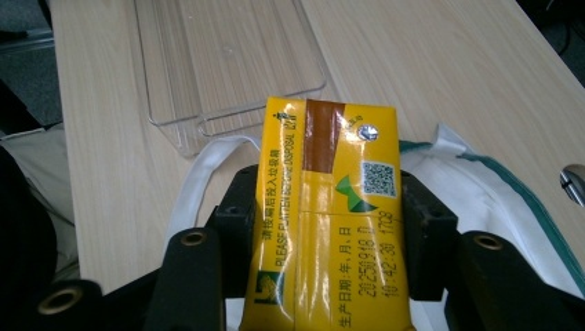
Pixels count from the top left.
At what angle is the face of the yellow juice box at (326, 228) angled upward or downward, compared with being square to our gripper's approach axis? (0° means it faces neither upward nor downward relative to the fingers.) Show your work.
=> Normal (right, down, forward): x=0.01, y=-0.37, z=-0.93
Fingers: x=-0.01, y=-0.31, z=0.95
Result: up by 39°
